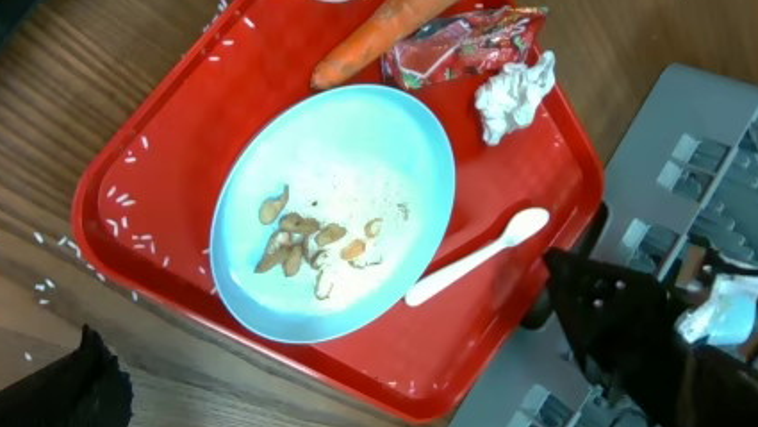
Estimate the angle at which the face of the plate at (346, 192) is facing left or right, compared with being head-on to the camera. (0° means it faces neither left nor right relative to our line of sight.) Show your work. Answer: Normal (right, down, forward): [0.53, 0.38, -0.76]
Result: right by 31°
